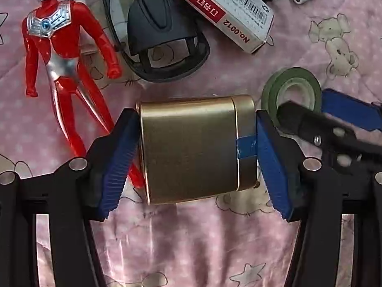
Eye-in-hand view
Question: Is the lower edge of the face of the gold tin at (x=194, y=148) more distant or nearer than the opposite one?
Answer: more distant

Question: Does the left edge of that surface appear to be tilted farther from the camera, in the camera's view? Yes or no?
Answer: no

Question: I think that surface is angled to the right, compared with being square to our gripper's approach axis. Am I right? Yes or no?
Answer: yes

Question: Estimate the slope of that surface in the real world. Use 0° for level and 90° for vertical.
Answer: 9 degrees

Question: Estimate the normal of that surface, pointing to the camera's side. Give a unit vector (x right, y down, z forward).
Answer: [0.14, 0.23, -0.96]

